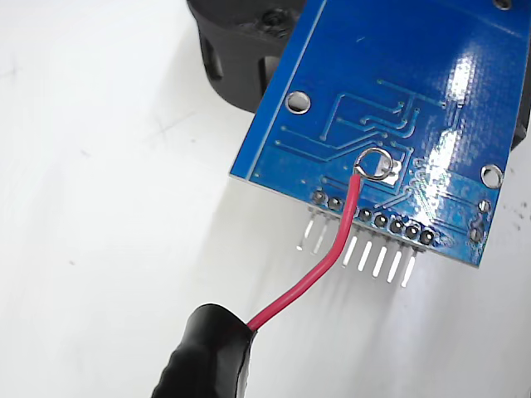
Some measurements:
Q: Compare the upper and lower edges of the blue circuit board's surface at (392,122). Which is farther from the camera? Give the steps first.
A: Normal (right, down, forward): x=-0.01, y=-0.29, z=-0.96
Result: upper
